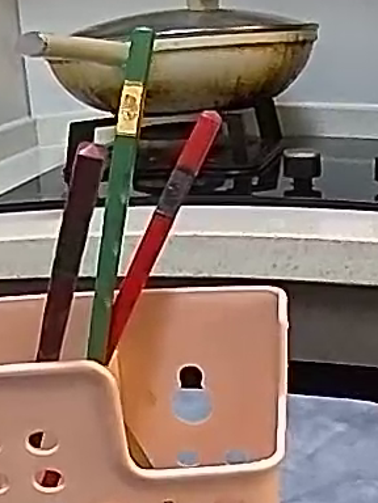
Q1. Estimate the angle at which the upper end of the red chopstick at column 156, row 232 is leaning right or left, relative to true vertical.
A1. Right by 29°.

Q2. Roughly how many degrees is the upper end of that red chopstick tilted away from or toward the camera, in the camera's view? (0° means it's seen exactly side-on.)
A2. Toward the camera by 1°.

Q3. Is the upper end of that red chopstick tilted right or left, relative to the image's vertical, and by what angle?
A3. Right by 25°.

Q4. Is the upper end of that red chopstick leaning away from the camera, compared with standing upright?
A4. Yes.

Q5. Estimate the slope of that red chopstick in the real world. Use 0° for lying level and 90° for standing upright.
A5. 59°.

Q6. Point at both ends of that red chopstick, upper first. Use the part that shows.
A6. column 214, row 111 and column 101, row 355

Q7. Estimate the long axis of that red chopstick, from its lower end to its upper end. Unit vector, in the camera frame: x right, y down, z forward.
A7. x=0.41, y=-0.91, z=-0.02

